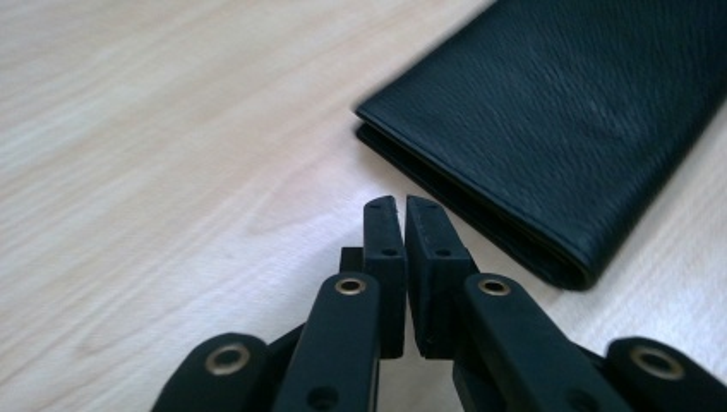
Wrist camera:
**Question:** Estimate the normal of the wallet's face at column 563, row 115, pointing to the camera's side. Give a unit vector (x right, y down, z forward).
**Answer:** [-0.04, -0.50, -0.87]

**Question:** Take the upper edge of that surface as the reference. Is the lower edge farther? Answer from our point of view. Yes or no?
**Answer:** No

